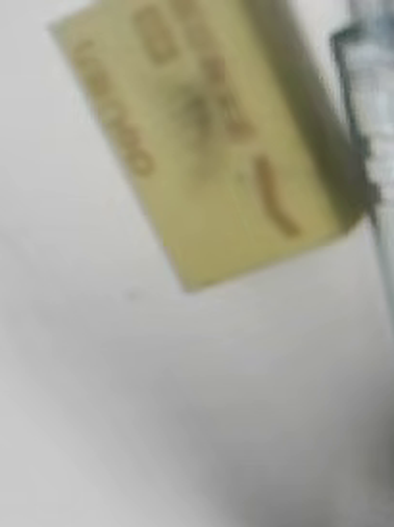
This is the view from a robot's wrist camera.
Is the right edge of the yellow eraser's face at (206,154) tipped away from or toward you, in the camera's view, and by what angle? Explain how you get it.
Normal (right, down, forward): [-0.36, 0.30, -0.88]
Result: 21° toward me
